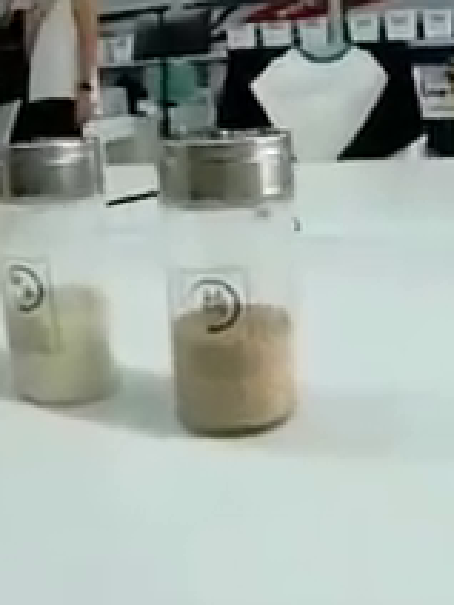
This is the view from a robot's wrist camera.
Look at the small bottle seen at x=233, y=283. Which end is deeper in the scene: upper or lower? lower
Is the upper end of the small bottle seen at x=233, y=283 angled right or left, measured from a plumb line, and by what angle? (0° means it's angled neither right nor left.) 0 degrees
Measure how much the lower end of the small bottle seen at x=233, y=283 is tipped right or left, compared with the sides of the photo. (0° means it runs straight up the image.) 3 degrees right
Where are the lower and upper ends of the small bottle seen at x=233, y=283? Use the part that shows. x=240, y=432 and x=224, y=134
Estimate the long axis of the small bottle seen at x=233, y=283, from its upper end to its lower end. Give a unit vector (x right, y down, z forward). [0.05, 0.94, 0.35]
